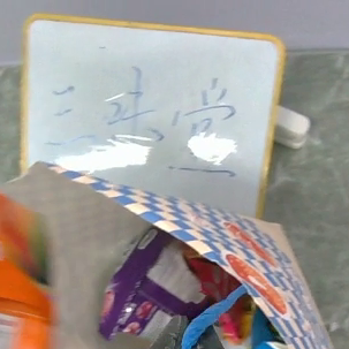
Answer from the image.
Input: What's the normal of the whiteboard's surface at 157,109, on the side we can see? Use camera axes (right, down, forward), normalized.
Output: (-0.22, 0.05, -0.97)
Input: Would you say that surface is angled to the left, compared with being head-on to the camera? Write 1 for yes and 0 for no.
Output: 1
